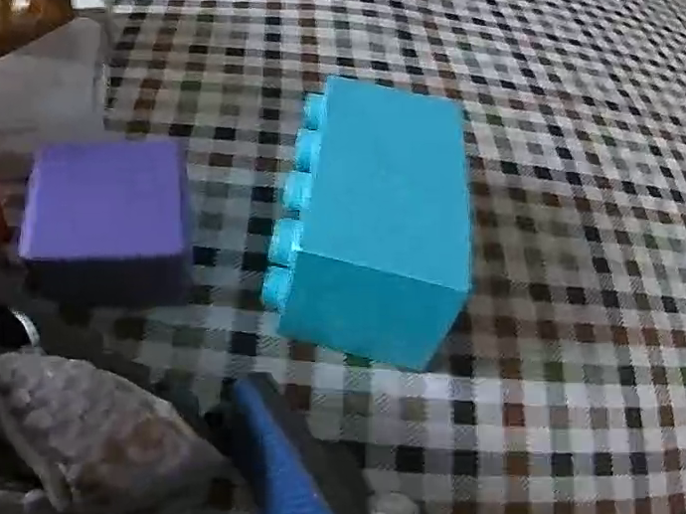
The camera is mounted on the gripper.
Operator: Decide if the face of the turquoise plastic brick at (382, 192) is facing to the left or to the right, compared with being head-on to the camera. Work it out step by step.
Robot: Normal (right, down, forward): (0.20, -0.62, -0.76)
Result: right
